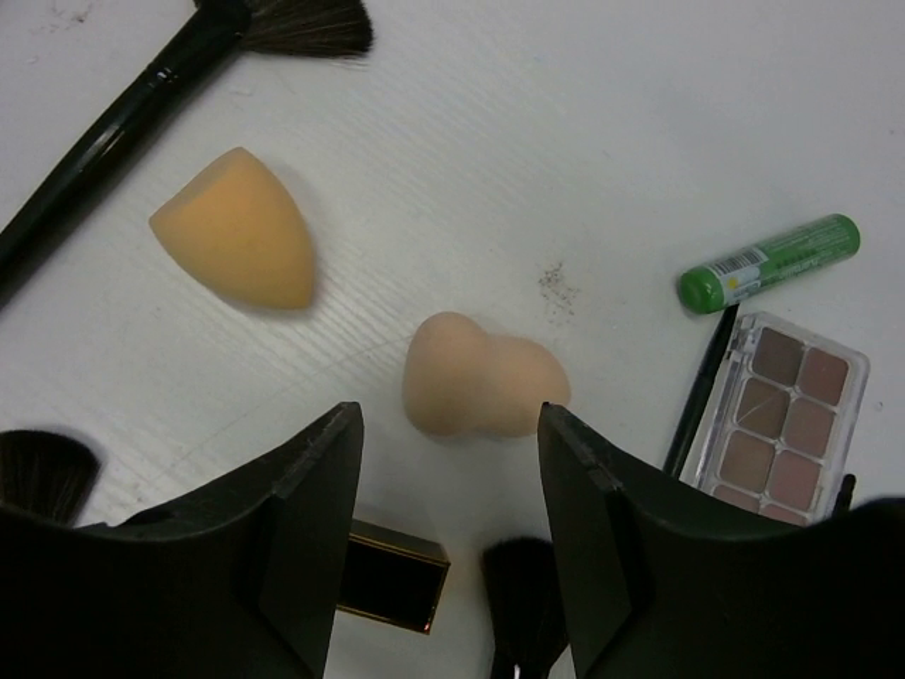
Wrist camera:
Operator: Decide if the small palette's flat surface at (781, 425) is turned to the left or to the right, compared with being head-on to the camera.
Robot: right
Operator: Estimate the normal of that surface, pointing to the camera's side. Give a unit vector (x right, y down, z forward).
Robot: (0.13, -0.08, -0.99)
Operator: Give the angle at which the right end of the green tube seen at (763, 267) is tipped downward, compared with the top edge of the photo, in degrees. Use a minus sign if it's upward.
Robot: -23
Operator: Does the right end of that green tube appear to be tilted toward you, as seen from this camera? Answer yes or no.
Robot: no
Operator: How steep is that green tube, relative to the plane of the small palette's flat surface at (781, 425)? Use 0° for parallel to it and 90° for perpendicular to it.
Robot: 0 degrees
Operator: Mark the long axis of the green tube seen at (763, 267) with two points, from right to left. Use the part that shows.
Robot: (857, 227) and (681, 301)
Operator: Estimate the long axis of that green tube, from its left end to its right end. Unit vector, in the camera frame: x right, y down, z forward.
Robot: (0.92, -0.37, 0.15)
